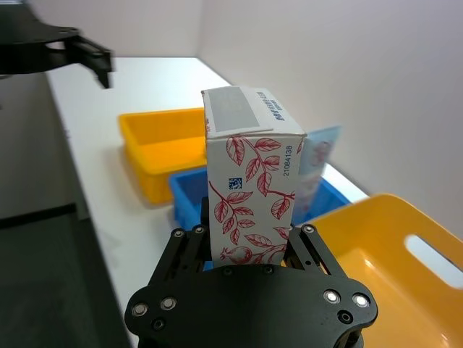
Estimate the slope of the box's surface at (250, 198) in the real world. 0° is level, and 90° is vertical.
79°
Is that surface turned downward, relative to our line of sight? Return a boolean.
True
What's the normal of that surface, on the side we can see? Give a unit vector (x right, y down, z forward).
(0.07, 0.49, -0.87)
